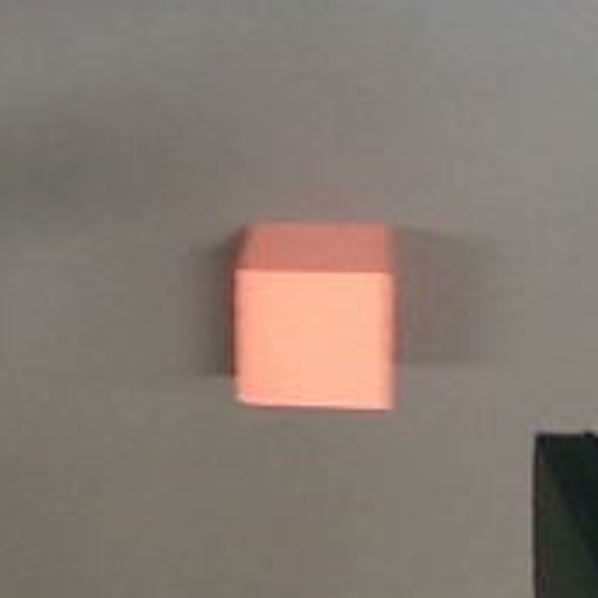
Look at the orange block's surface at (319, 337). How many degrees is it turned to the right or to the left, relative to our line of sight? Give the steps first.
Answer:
Normal (right, down, forward): (-0.06, 0.38, -0.92)
Result: left by 3°
